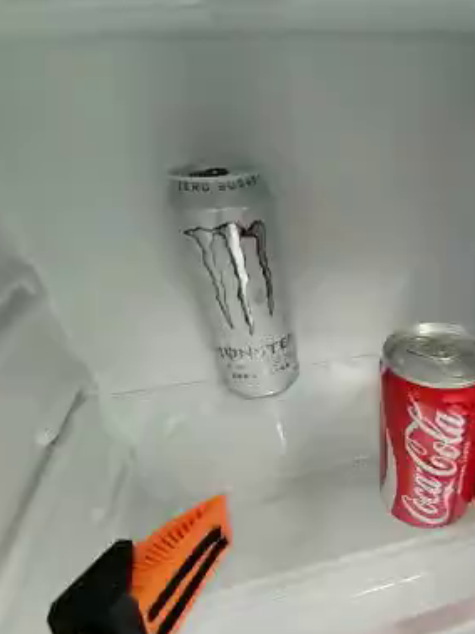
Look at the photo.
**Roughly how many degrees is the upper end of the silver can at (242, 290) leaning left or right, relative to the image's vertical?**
13° left

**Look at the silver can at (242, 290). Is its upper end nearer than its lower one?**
Yes

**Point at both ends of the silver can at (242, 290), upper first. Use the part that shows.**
(214, 164) and (265, 395)

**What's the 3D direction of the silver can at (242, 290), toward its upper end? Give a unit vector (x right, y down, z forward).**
[-0.18, -0.88, -0.44]

